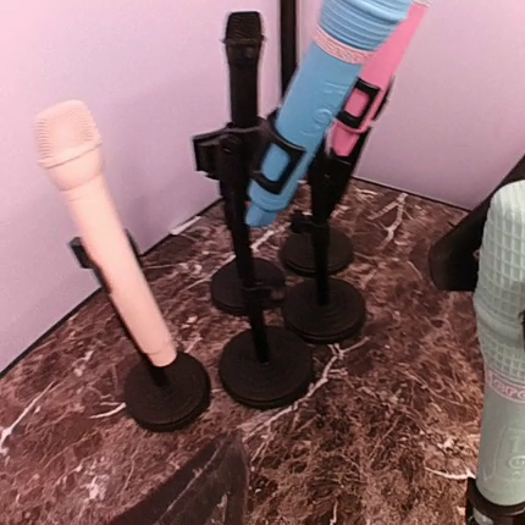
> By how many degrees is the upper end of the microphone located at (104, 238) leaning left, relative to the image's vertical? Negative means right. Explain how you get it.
Ends: upper (56, 104); lower (169, 364)
Result: 23
